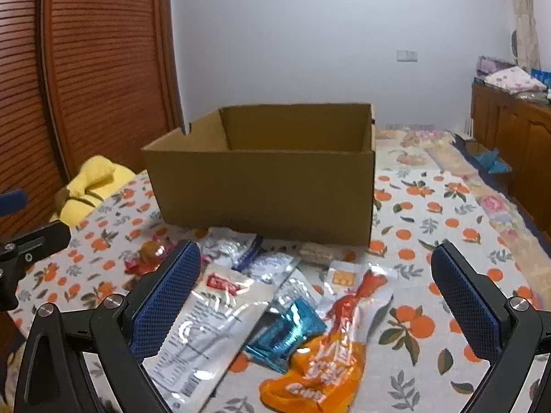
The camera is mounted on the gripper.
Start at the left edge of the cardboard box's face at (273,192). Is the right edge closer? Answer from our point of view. Yes.
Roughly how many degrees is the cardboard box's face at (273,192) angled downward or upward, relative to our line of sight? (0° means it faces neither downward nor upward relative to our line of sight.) 34° downward.
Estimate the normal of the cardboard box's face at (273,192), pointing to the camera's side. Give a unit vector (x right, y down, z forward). x=-0.29, y=0.57, z=-0.77
